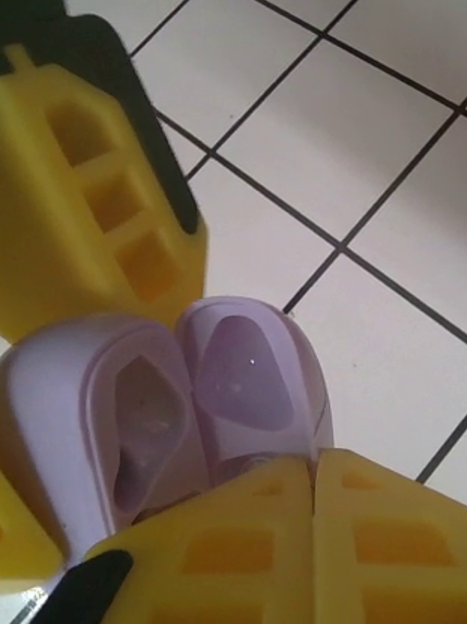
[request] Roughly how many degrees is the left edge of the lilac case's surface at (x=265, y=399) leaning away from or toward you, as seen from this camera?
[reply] 31° away from me
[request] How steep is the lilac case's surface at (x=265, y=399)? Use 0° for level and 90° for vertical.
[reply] 32°
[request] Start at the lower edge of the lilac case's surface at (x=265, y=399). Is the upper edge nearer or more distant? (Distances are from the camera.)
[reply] Nearer
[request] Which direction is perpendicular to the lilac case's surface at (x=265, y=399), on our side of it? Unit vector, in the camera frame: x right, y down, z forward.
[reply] (-0.53, 0.21, -0.82)
